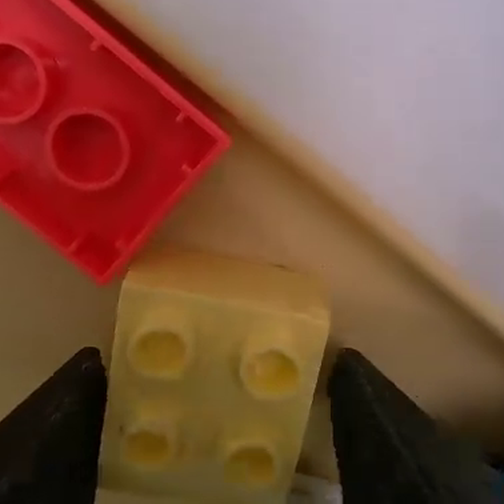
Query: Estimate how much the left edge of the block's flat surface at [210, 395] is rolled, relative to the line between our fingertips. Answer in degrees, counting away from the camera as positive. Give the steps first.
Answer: Normal (right, down, forward): [0.04, 0.29, -0.96]
Line between the fingertips: [1.00, -0.01, 0.07]
Result: 1
